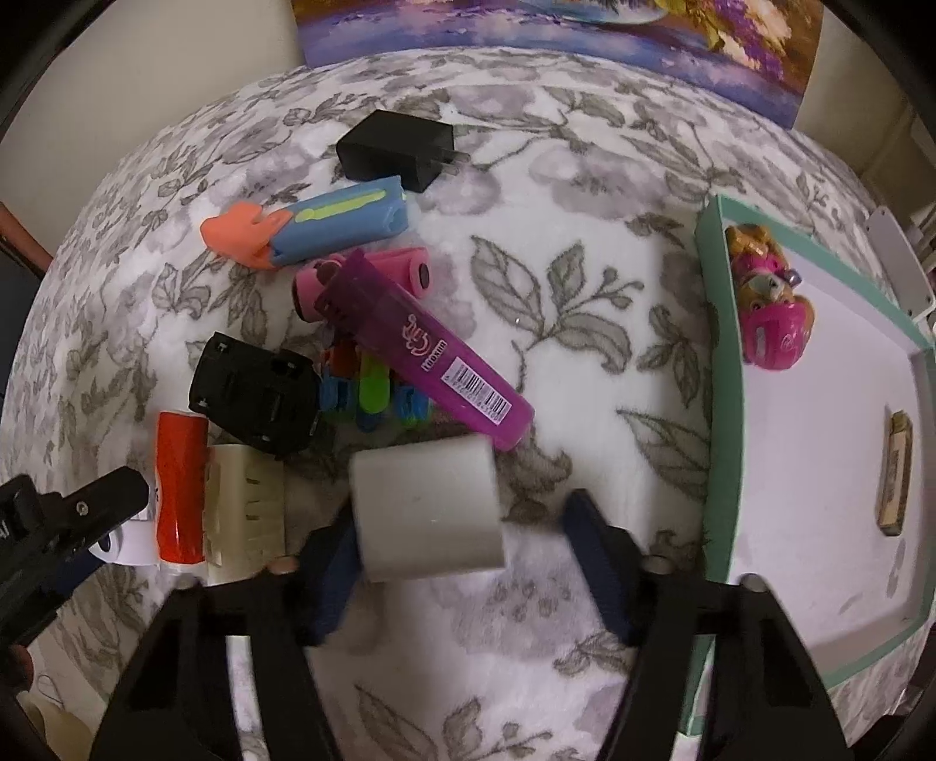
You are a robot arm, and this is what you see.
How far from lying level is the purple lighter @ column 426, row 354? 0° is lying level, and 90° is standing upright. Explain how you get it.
Ends: right column 524, row 434; left column 327, row 274
Axis, left to right (right, down, forward): (0.68, 0.57, 0.47)
Up: (-0.06, -0.32, -0.94)
Result: 42 deg.
